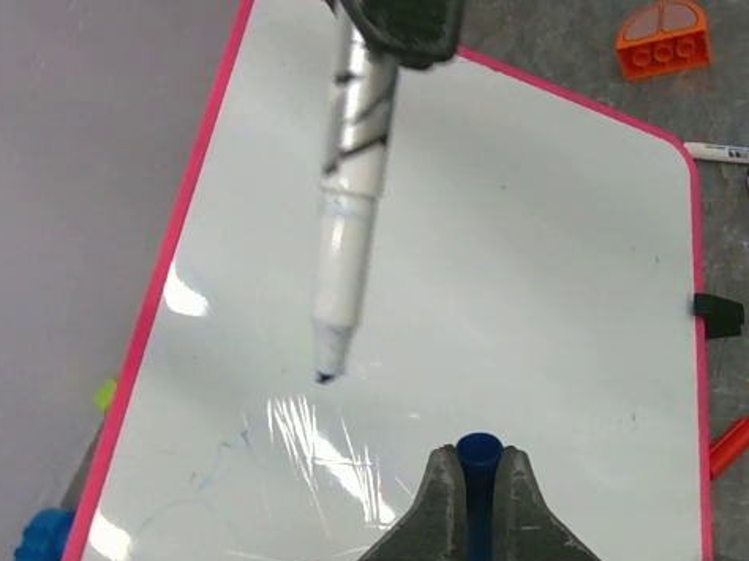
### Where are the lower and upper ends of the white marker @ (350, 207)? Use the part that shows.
(330, 384) and (372, 11)

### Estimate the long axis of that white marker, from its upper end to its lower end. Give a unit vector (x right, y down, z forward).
[-0.14, 0.96, 0.23]

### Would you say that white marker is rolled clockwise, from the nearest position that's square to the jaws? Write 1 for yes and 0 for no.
1

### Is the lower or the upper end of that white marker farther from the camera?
The lower end

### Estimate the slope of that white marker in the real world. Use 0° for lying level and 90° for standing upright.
35°

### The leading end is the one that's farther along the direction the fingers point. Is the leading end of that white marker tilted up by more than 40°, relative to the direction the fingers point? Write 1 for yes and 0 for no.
1

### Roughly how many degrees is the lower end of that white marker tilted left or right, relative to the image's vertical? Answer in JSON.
{"direction": "left", "degrees": 7}

